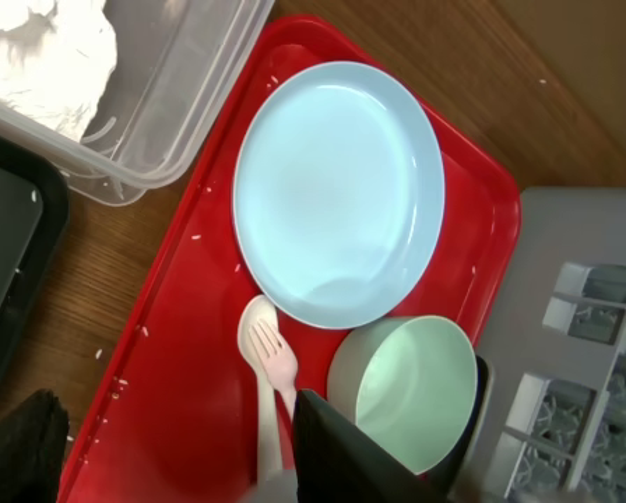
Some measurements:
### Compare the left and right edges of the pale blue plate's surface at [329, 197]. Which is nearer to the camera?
Left

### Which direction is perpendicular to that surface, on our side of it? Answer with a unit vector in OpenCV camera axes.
x=0.60, y=0.09, z=-0.79

